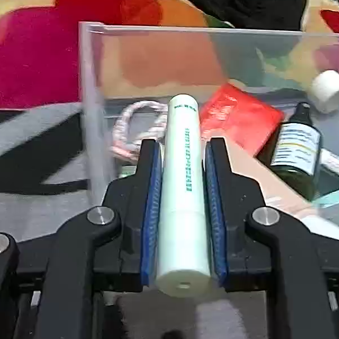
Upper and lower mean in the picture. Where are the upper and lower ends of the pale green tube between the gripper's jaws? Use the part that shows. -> (185, 94) and (182, 297)
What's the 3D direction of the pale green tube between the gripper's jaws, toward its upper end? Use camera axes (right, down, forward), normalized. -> x=0.05, y=-0.62, z=0.78
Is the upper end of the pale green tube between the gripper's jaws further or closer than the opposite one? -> further
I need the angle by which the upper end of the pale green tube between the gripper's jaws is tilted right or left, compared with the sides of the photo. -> 1° right
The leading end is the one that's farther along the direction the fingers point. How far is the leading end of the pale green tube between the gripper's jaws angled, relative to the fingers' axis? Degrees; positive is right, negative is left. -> 1
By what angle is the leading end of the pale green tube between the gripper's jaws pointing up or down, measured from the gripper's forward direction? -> 5° up
